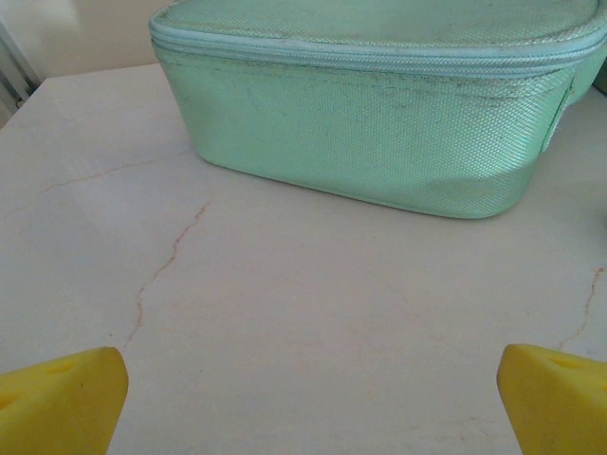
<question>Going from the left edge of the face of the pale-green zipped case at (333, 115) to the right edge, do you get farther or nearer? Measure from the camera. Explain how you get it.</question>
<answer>Normal (right, down, forward): x=-0.40, y=0.69, z=-0.61
Result: nearer</answer>
